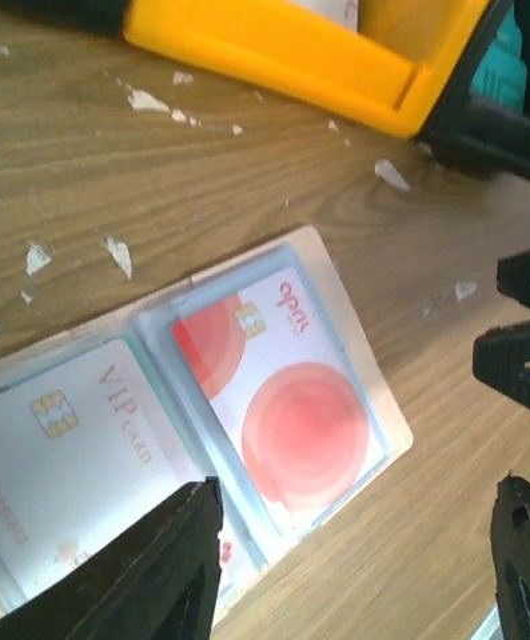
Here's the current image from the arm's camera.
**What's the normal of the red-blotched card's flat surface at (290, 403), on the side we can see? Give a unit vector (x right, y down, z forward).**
[0.46, -0.16, -0.87]

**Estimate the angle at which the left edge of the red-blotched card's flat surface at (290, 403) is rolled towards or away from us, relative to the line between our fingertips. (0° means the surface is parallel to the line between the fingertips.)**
Towards by 37 degrees.

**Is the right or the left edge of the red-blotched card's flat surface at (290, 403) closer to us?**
Left.

